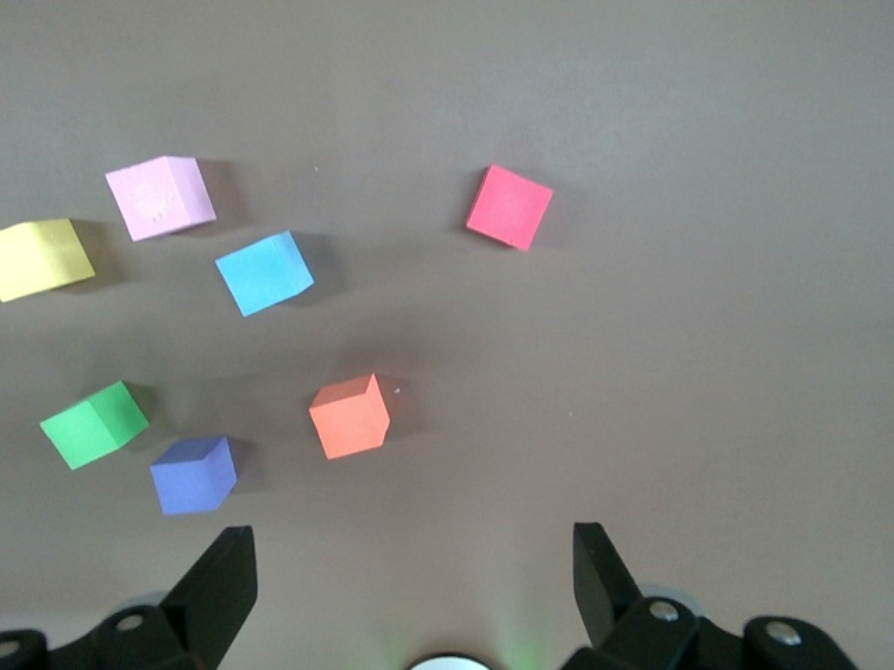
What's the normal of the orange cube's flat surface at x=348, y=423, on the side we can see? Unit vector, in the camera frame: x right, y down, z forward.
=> x=-0.02, y=0.26, z=-0.97
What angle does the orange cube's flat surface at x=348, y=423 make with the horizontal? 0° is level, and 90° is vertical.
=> 1°.
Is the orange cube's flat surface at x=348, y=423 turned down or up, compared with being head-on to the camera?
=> Down.
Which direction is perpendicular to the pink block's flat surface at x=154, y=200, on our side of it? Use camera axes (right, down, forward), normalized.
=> x=-0.01, y=0.29, z=-0.96
